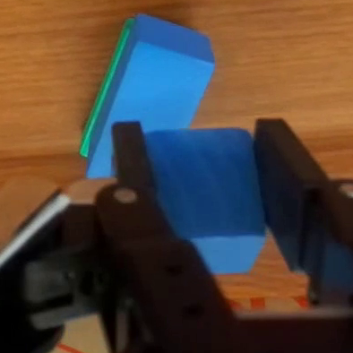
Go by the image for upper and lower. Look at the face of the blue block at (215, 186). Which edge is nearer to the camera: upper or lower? lower
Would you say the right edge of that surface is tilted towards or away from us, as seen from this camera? away
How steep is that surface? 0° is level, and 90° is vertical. 73°
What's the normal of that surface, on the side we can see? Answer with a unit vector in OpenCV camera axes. x=0.08, y=-0.64, z=-0.76
